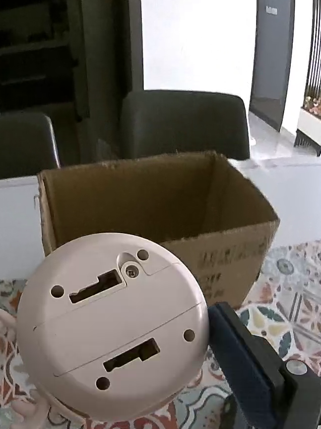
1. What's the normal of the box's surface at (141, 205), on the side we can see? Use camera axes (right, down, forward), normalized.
[0.33, 0.60, -0.73]
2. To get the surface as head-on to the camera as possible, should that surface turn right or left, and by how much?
Turn it left by 20 deg.
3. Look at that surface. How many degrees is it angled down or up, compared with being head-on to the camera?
Down by 37 deg.
